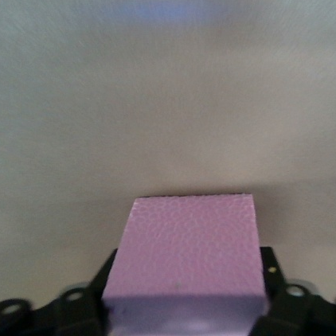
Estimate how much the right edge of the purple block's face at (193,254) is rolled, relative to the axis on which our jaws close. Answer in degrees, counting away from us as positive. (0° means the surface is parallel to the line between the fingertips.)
-1
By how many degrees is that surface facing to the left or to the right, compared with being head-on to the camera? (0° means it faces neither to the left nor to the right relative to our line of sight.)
Left by 5 deg.
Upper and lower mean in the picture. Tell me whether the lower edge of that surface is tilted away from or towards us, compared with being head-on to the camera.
Towards.
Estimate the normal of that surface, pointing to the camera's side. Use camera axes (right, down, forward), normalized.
[-0.10, -0.84, -0.54]
